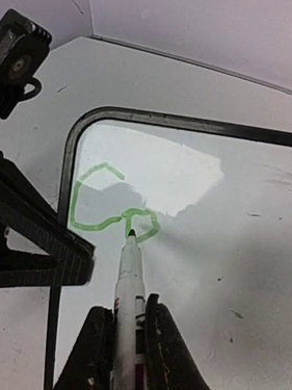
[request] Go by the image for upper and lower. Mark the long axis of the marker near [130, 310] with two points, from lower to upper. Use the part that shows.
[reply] [128, 389] and [132, 230]
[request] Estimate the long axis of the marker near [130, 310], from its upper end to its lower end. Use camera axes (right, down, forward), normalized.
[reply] (0.03, 0.38, -0.93)
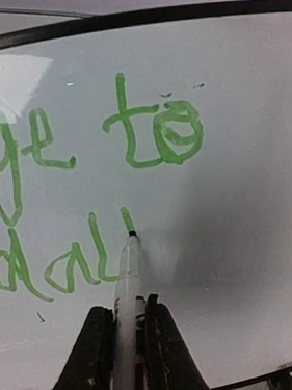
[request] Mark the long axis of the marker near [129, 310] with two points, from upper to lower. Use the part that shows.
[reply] [130, 231] and [128, 389]
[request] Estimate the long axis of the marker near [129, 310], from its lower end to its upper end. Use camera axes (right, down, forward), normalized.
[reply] (-0.04, -0.27, 0.96)
